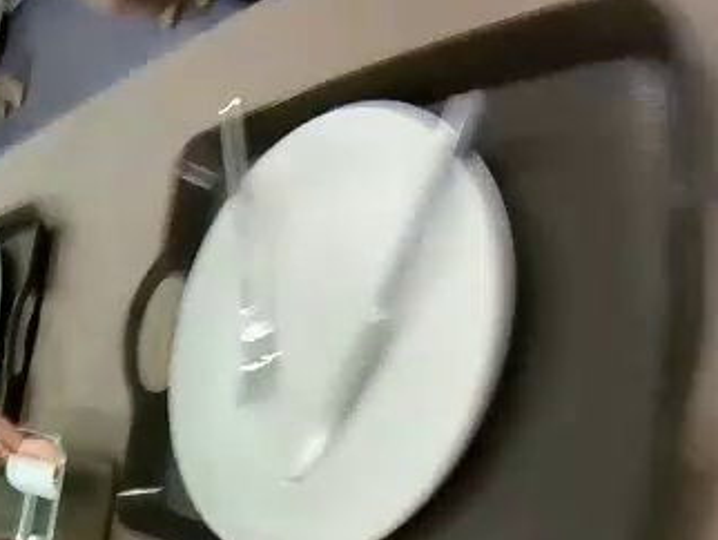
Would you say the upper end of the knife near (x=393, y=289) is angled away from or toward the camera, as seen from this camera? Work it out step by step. Ends: upper (x=473, y=89); lower (x=299, y=484)
Axis, lower to upper (right, down, forward): x=0.40, y=-0.90, z=-0.19
Result: Toward the camera.
